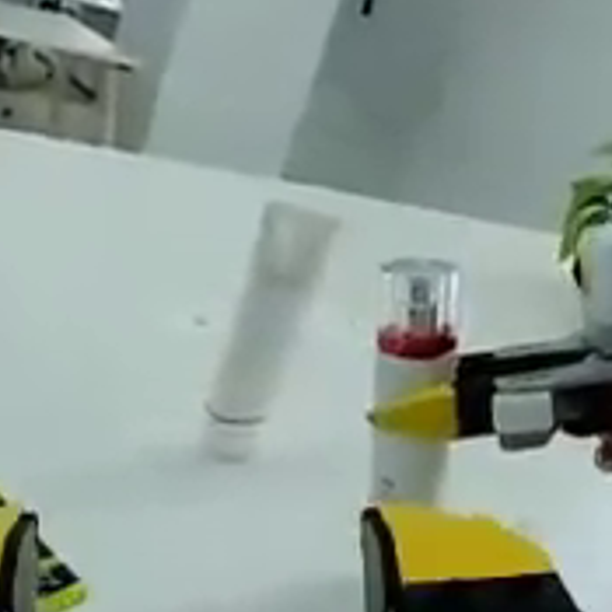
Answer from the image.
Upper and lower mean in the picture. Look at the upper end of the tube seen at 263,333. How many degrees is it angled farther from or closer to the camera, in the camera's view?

Closer by 22°

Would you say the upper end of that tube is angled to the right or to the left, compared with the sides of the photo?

Right

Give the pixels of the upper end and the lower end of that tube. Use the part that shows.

305,208 and 219,457

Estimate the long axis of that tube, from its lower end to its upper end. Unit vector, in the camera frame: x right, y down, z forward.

(0.31, -0.90, -0.32)

